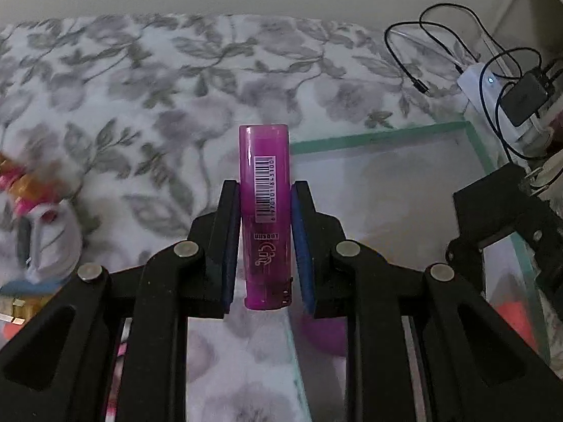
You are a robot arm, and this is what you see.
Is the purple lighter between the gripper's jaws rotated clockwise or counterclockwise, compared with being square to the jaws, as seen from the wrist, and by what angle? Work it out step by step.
Ends: upper 263,124; lower 270,309
Axis, lower to upper (right, down, forward): x=-0.04, y=-0.97, z=-0.22
Fingers: x=-0.07, y=-0.56, z=0.83
Result: 3° CCW.
